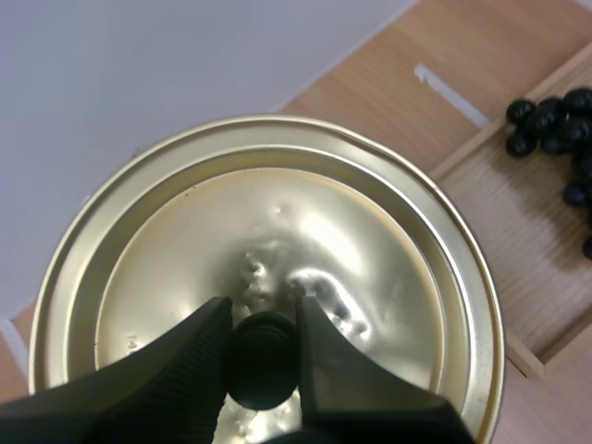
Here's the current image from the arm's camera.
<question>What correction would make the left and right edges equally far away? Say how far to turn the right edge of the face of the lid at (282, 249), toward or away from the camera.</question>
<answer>Turn it away from the camera by 6°.</answer>
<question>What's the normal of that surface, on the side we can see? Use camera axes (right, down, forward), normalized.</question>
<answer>x=-0.06, y=-0.06, z=-1.00</answer>
